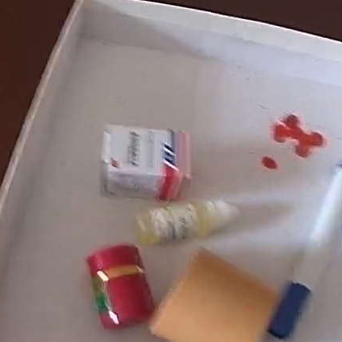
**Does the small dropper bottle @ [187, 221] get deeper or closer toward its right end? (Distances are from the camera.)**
Deeper

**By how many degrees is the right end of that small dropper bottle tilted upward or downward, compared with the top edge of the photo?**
10 degrees up

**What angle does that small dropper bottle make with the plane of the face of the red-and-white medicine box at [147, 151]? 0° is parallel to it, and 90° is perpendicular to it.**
9 degrees

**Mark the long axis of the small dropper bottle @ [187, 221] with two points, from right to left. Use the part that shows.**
[238, 211] and [134, 230]

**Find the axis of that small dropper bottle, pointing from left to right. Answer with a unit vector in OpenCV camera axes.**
x=0.90, y=-0.11, z=0.43

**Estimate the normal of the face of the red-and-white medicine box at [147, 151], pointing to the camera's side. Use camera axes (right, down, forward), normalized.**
x=0.18, y=-0.48, z=-0.86

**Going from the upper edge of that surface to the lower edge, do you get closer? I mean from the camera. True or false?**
True

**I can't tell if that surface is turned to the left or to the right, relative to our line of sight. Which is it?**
Right

